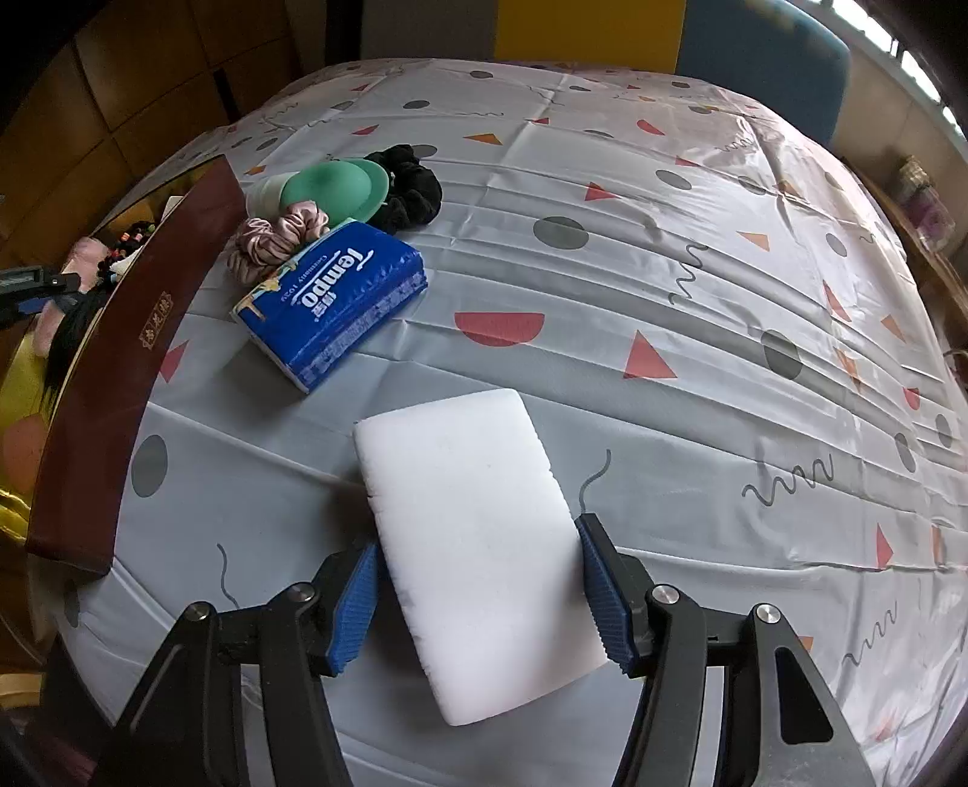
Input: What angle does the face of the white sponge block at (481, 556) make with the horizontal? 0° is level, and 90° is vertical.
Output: 7 degrees.
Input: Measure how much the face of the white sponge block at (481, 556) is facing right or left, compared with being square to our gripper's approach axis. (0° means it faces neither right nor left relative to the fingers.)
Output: 8 degrees right.
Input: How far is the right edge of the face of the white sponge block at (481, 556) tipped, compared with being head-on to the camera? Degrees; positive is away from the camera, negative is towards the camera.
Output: 6
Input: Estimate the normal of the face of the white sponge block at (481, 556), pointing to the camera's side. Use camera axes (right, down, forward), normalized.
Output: (0.12, -0.44, -0.89)
